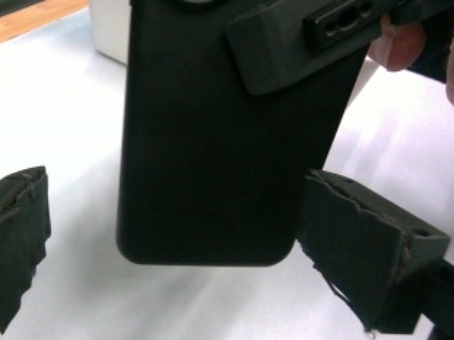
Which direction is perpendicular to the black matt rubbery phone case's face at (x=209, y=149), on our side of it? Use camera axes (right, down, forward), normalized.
x=0.25, y=0.41, z=-0.88

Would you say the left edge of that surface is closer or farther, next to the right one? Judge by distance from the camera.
closer

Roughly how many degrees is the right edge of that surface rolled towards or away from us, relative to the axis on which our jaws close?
1° away

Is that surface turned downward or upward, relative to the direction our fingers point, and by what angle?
7° down

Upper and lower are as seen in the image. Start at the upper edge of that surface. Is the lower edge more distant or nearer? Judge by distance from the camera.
more distant

